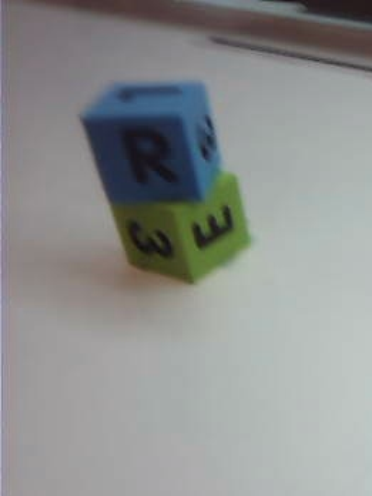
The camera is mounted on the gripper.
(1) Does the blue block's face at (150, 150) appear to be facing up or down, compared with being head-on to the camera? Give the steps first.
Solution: Normal (right, down, forward): x=-0.23, y=0.54, z=-0.81
Result: Down
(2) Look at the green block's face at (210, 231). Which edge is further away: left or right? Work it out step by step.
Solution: Normal (right, down, forward): x=0.71, y=0.21, z=-0.67
Result: Right
